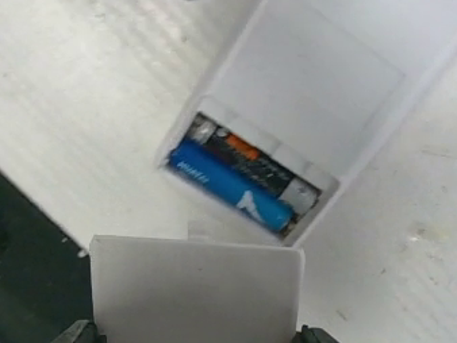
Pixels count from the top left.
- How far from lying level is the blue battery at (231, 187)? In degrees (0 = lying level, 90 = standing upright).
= 0°
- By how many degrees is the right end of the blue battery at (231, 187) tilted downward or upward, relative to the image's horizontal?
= 33° downward
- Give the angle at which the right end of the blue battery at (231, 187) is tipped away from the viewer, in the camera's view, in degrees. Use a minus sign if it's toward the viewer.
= 7
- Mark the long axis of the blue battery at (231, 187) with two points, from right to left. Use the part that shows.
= (288, 224) and (174, 150)
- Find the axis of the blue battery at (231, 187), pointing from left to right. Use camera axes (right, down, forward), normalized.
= x=0.83, y=0.54, z=0.10
